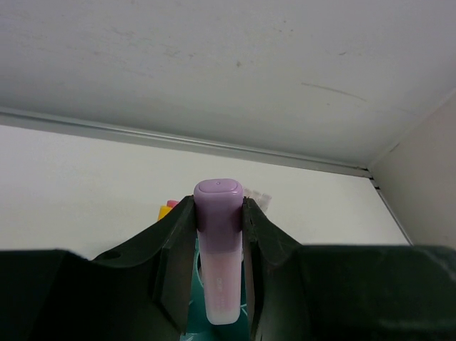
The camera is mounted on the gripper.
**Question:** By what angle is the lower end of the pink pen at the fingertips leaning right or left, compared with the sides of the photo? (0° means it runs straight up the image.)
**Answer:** Right by 3°

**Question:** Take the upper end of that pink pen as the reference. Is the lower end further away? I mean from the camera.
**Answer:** Yes

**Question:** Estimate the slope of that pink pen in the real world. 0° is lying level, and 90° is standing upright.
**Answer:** 59°

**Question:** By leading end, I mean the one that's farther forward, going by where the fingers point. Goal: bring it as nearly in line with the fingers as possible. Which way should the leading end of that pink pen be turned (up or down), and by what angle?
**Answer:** Turn it down by 70°

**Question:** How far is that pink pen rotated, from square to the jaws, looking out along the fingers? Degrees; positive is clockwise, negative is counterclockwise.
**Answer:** -1

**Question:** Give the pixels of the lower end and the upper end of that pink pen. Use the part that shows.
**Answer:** (223, 324) and (215, 179)

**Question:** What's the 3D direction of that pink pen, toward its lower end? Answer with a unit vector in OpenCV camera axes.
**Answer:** (0.02, 0.86, 0.50)

